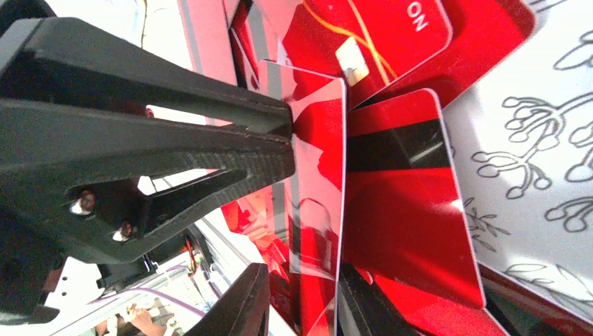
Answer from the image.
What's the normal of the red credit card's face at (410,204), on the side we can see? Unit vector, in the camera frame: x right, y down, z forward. (-0.78, 0.34, -0.53)
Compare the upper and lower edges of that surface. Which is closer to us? the upper edge
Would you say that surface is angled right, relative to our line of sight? no
